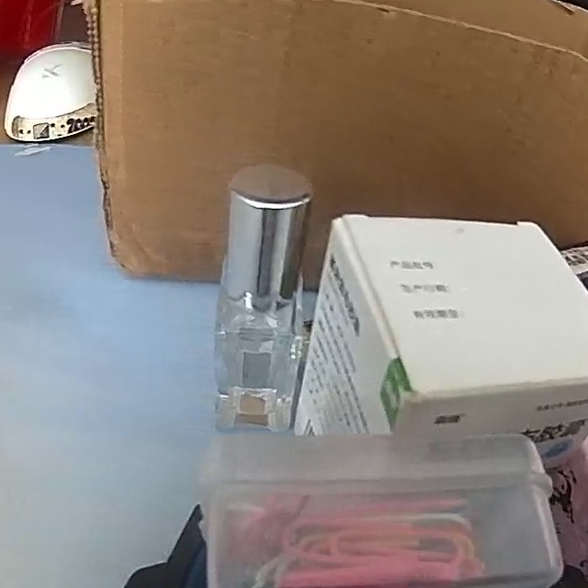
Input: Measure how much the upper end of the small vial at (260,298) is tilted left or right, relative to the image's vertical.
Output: Right by 5 degrees.
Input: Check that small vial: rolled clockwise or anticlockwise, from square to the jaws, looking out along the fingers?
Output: Clockwise.
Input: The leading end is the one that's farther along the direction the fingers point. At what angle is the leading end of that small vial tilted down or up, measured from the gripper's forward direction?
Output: Down by 63 degrees.
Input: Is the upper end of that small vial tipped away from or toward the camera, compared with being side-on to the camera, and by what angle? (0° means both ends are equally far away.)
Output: Toward by 38 degrees.
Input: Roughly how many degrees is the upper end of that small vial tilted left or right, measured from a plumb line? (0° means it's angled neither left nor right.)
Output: 0 degrees.
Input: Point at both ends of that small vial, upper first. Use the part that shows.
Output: (274,166) and (251,431)
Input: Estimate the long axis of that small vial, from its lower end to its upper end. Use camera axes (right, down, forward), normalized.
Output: x=0.11, y=-0.82, z=-0.57
